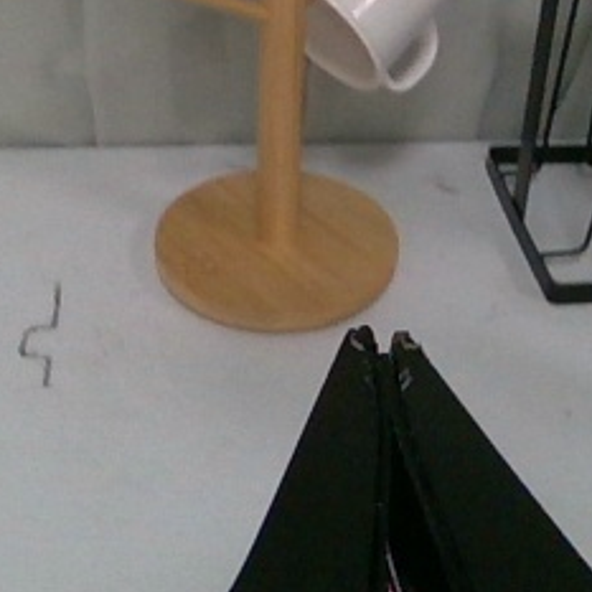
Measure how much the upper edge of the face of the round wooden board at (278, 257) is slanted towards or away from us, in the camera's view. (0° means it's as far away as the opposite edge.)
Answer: 50° away
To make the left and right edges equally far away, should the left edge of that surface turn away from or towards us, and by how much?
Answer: turn it 2° away from us
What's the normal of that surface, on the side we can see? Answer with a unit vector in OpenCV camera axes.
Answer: [0.03, -0.74, -0.67]
